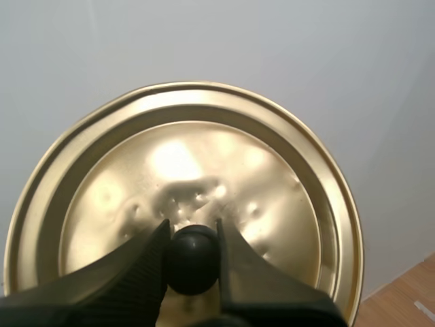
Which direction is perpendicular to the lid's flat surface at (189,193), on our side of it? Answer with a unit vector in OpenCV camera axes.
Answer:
(0.03, -0.10, -0.99)
